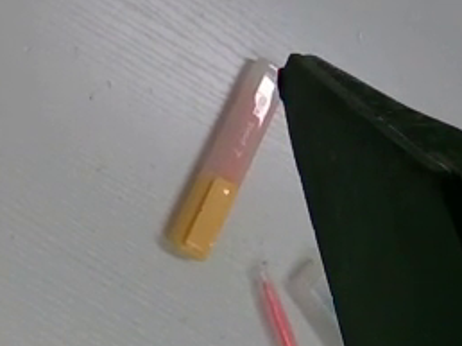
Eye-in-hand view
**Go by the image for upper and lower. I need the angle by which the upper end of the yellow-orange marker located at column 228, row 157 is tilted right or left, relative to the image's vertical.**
right by 24 degrees

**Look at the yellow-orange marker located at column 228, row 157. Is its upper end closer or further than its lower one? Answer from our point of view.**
further

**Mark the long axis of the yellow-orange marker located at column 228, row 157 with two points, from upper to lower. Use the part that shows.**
column 270, row 62 and column 184, row 256

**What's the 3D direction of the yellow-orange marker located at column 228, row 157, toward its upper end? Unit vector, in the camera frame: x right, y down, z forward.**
[0.41, -0.89, 0.20]

